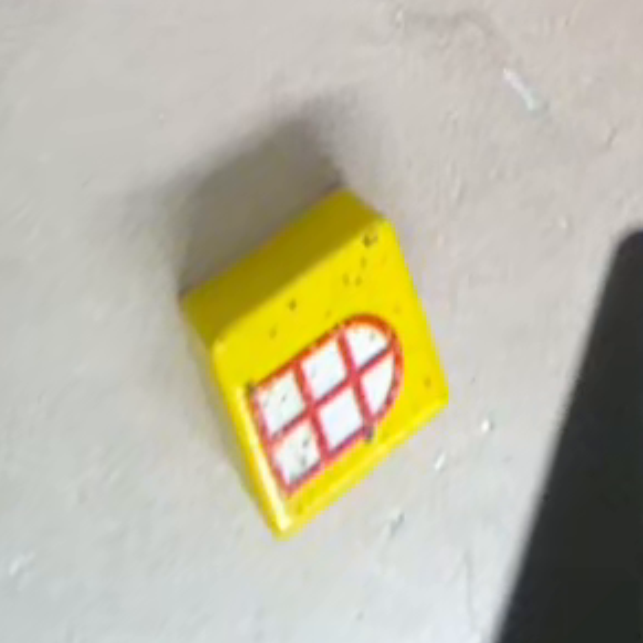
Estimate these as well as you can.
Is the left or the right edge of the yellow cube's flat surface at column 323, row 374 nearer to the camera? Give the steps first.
Normal (right, down, forward): [0.33, 0.28, -0.90]
Result: The left edge
